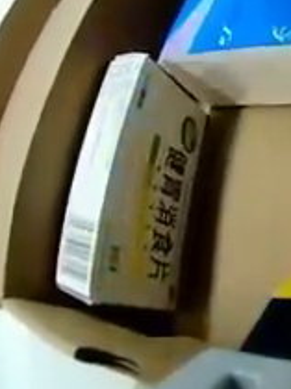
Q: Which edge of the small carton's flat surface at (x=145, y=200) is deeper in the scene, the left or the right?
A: right
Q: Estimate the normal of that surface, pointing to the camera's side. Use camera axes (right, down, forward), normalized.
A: x=0.71, y=0.05, z=-0.70
